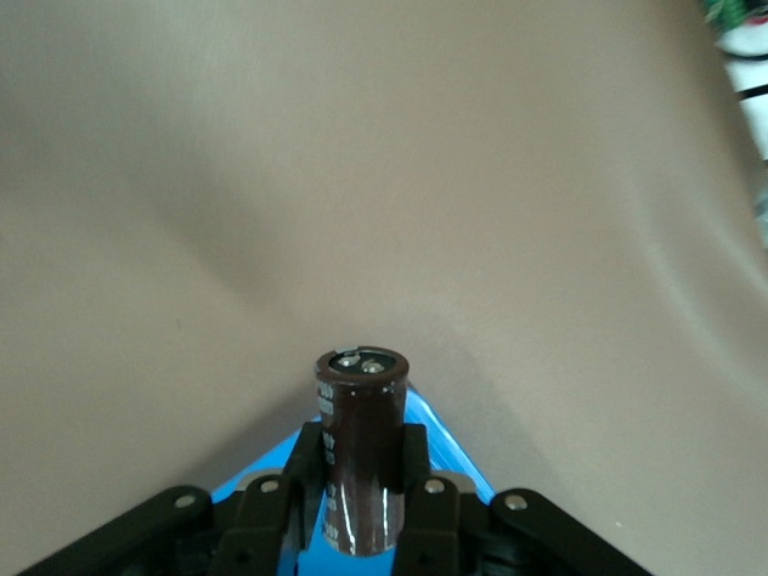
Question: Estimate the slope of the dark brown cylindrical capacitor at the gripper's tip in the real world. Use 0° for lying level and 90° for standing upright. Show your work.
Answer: Ends: upper (361,346); lower (365,555)
Axis, lower to upper (right, down, forward): (-0.01, -0.98, -0.22)
Up: (0.13, 0.16, -0.98)
Result: 3°.

